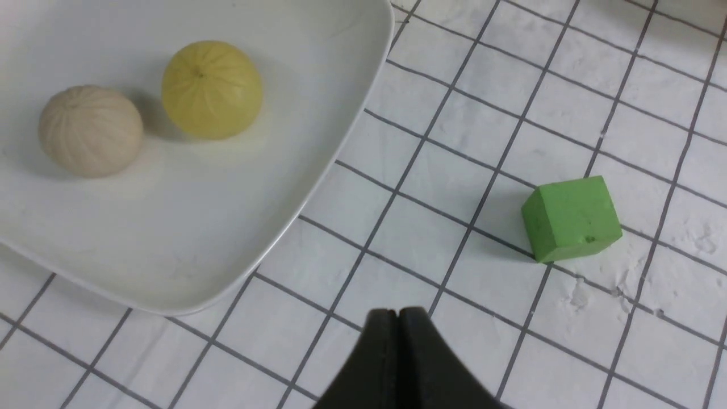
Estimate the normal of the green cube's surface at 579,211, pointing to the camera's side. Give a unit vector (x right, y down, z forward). [-0.04, -0.35, -0.94]
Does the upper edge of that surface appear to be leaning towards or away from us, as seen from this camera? away
